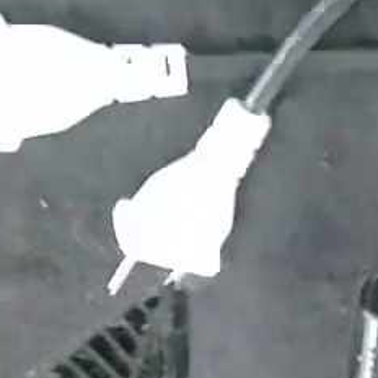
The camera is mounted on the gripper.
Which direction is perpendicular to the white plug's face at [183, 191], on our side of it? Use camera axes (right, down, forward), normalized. (-0.20, 0.53, -0.82)
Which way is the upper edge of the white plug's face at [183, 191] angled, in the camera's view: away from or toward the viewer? toward
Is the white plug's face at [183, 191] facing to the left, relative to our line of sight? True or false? true
